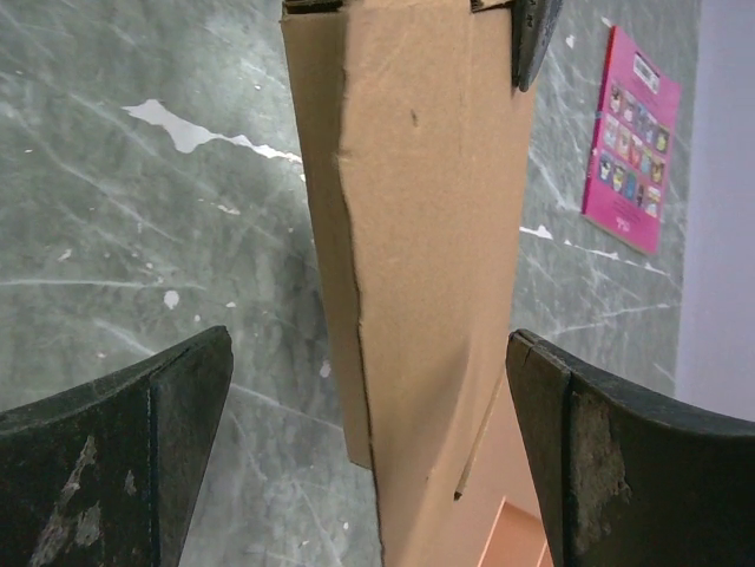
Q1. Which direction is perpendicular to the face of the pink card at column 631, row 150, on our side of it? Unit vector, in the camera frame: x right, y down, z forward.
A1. x=0.55, y=0.02, z=-0.84

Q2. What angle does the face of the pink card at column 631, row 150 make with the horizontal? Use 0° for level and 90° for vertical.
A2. 2°

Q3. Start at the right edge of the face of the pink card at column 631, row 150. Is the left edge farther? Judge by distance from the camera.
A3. no

